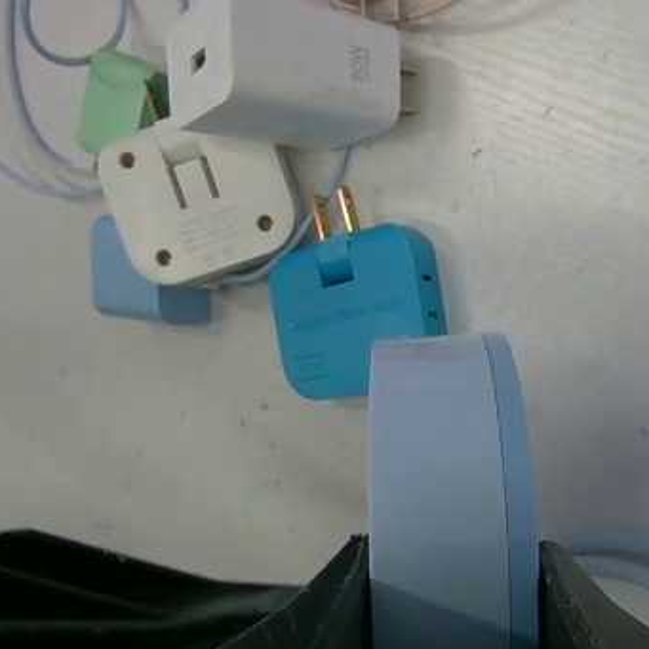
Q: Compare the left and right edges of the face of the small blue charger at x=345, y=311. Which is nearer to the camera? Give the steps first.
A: Normal (right, down, forward): [-0.62, 0.02, -0.78]
Result: Right.
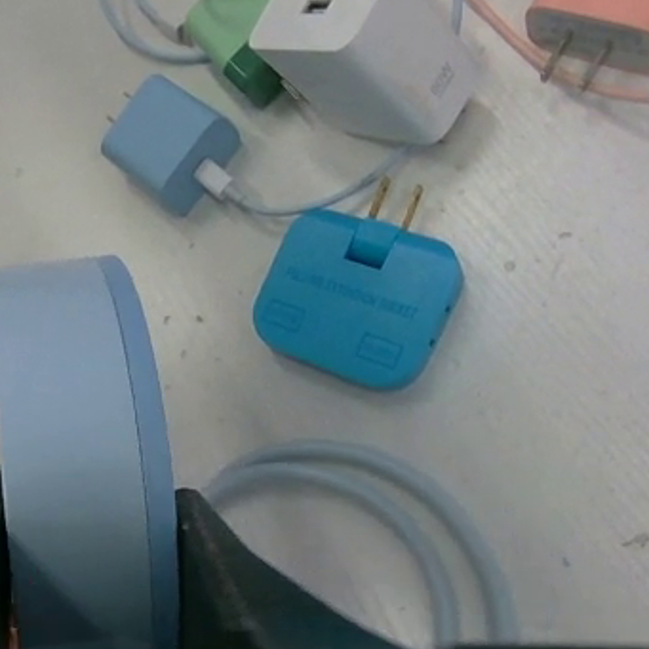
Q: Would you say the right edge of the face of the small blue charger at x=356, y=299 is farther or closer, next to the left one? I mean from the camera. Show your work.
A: Normal (right, down, forward): [-0.27, -0.24, -0.93]
Result: Closer.
